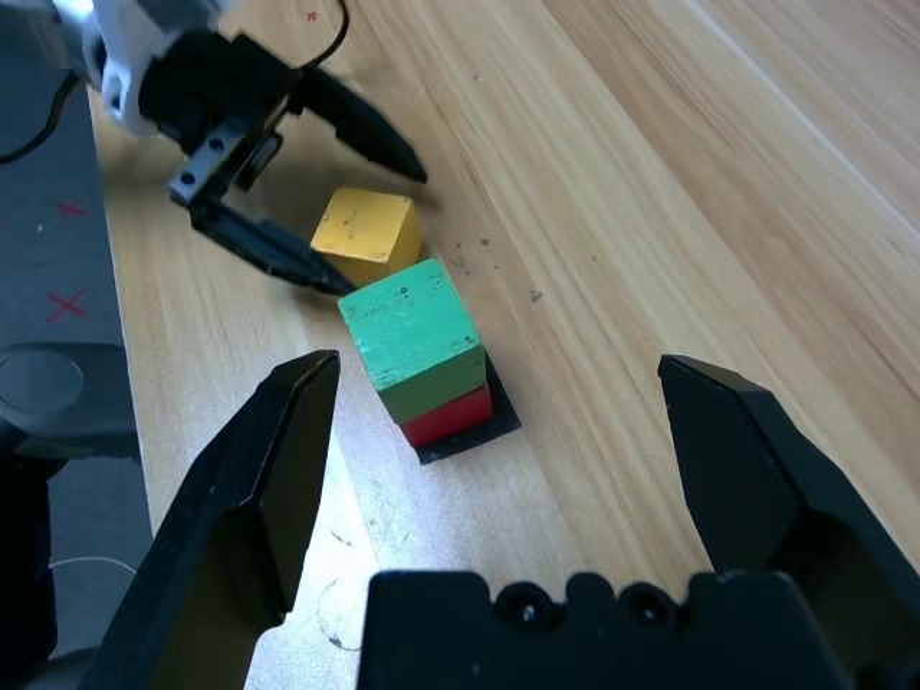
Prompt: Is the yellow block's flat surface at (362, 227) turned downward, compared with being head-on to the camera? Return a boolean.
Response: false

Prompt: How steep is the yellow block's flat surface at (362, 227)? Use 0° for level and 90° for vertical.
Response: 4 deg

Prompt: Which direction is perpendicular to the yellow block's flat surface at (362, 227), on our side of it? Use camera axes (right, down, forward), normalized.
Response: [-0.05, -0.41, -0.91]

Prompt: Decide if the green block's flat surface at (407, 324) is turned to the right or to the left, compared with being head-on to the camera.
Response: left

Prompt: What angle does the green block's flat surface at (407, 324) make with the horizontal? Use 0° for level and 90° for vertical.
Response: 1 deg

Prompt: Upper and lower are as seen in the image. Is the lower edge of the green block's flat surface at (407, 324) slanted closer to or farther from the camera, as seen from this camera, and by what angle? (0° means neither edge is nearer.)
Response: 29 deg closer

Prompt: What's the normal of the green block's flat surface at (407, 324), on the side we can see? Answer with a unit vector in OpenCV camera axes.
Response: [-0.08, -0.45, -0.89]

